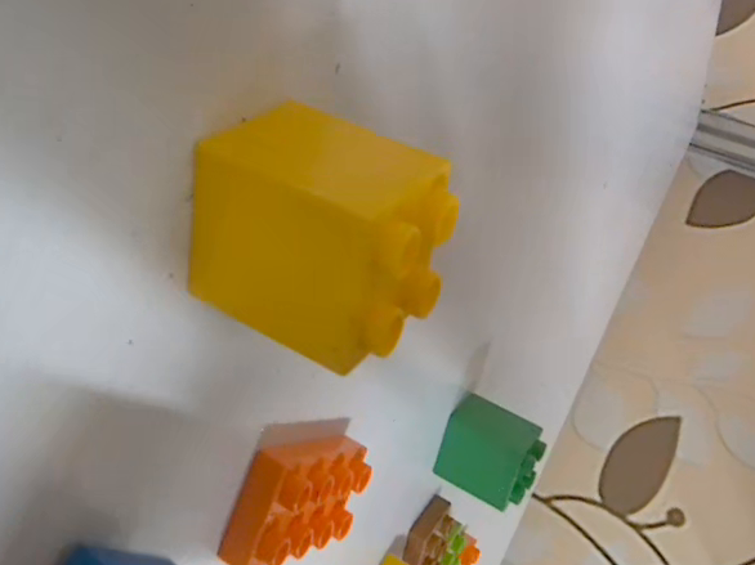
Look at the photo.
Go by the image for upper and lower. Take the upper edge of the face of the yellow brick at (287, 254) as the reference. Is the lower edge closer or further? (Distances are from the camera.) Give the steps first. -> Normal (right, down, forward): x=-0.50, y=0.38, z=-0.77
Result: further
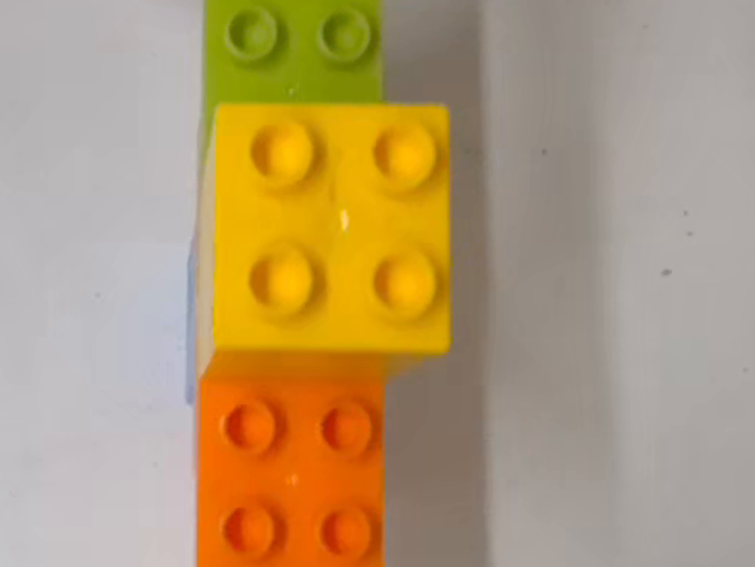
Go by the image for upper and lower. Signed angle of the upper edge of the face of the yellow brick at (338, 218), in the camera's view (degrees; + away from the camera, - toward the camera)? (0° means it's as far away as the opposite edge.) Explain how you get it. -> Normal (right, down, forward): x=0.29, y=-0.12, z=-0.95
Result: 11
